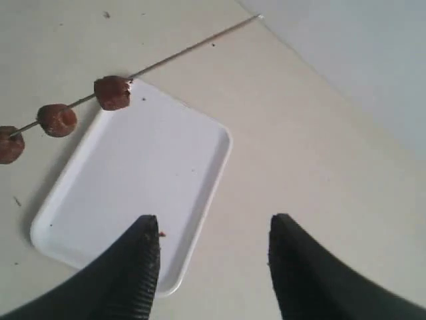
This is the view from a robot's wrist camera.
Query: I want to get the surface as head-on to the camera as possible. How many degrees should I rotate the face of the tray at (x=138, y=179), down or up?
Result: turn it 11 deg down
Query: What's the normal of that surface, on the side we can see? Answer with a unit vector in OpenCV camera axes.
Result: x=0.34, y=-0.25, z=-0.91
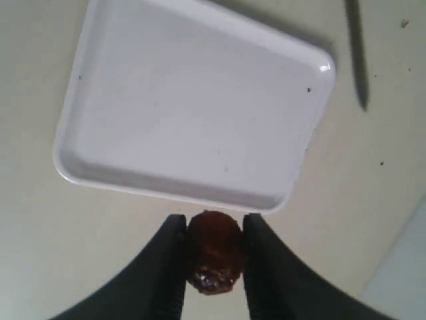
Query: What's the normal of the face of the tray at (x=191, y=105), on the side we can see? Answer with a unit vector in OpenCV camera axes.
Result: x=0.34, y=0.31, z=-0.89
